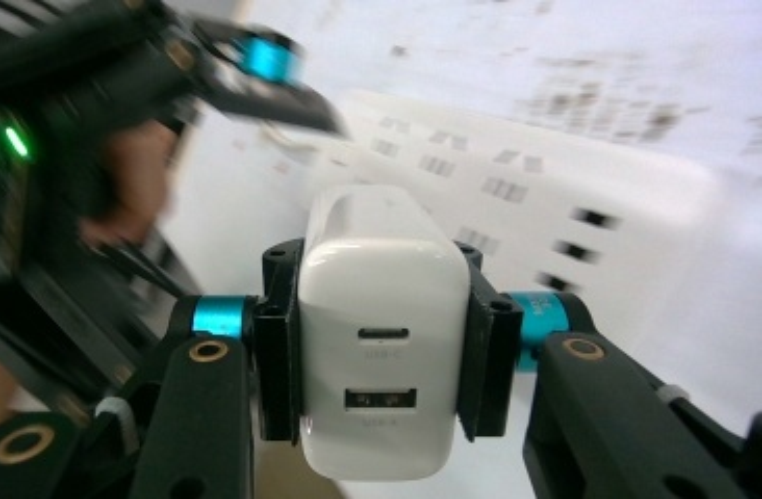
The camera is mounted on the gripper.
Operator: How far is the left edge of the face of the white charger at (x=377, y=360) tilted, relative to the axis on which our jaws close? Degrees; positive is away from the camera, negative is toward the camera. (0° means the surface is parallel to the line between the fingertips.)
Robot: 1
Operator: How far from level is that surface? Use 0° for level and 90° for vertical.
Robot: 57°
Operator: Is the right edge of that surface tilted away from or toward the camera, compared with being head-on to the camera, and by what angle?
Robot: Away from the camera by 6°
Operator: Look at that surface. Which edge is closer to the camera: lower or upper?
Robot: The upper edge
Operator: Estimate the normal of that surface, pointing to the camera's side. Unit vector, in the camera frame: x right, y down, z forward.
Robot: (0.11, 0.30, -0.95)
